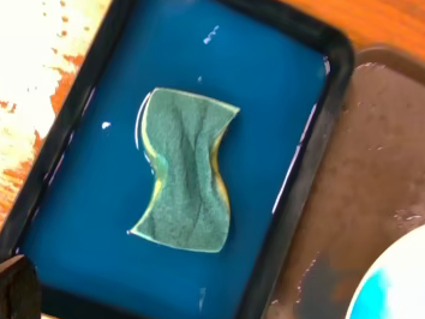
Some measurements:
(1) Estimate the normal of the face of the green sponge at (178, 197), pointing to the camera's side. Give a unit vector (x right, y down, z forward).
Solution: [0.13, -0.03, -0.99]
